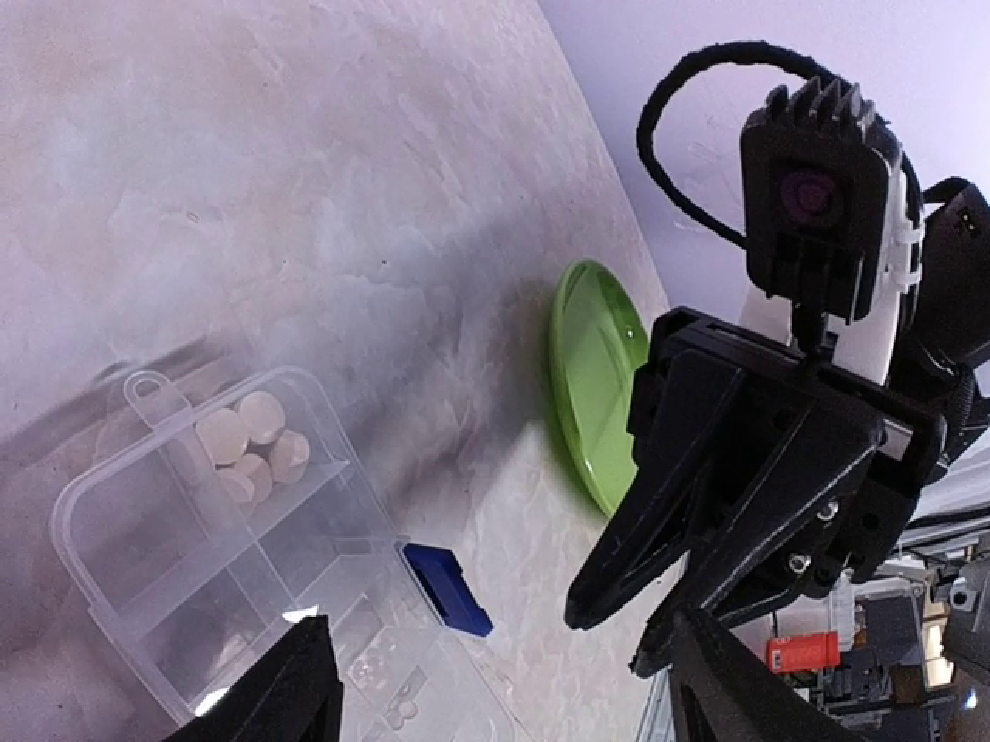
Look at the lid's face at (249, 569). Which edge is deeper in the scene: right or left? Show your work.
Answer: Normal (right, down, forward): x=0.82, y=-0.23, z=-0.52
Result: The right edge
